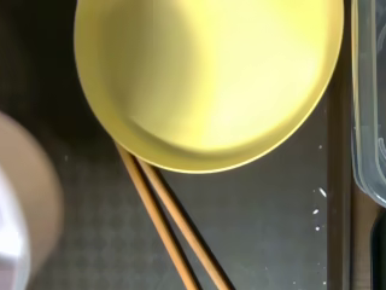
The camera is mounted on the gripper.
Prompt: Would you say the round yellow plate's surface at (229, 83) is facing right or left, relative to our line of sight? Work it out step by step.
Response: Normal (right, down, forward): [-0.35, -0.05, -0.93]
Result: Left

